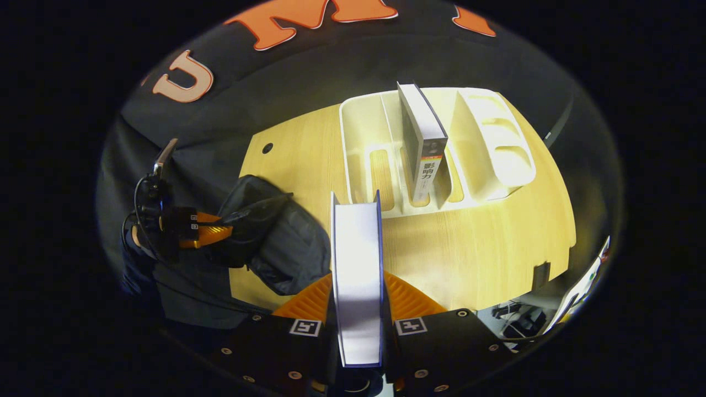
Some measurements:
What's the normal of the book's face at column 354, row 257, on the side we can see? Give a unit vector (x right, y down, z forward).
(-0.10, -0.30, -0.95)
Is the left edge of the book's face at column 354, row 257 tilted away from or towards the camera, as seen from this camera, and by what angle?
5° away from the camera.
